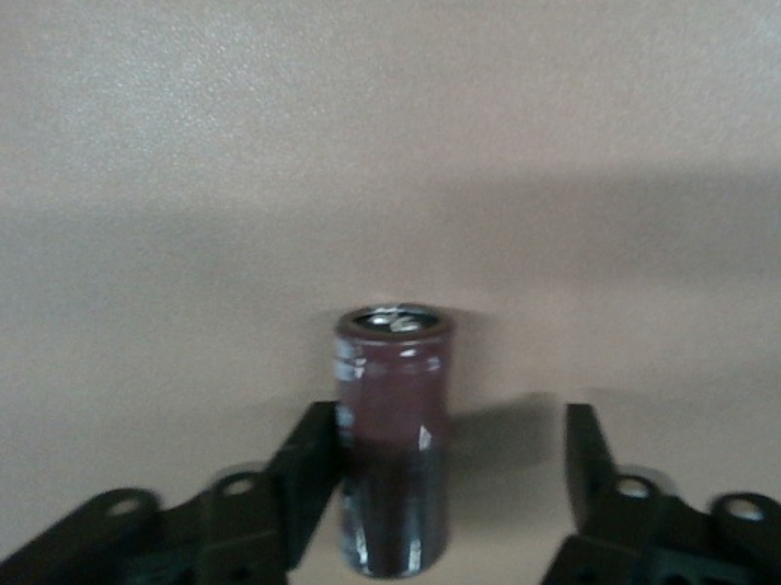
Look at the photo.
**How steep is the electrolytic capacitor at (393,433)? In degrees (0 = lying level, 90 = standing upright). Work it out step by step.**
Ends: upper (389,305); lower (397,578)
Axis, lower to upper (right, down, forward): (-0.03, -0.97, -0.23)
Up: (-0.15, 0.24, -0.96)
Result: 0 degrees

